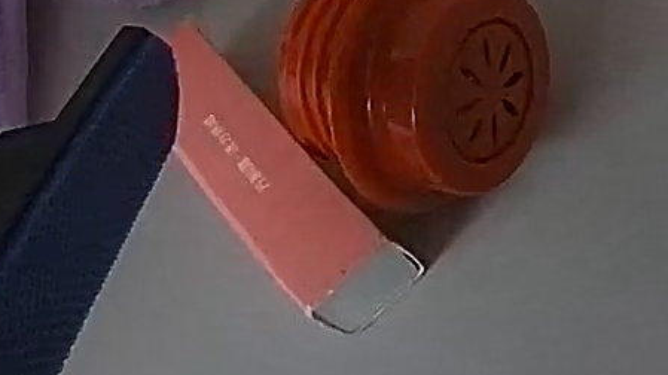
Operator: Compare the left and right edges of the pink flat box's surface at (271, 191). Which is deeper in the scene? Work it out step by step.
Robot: Normal (right, down, forward): [-0.35, -0.36, -0.86]
Result: left
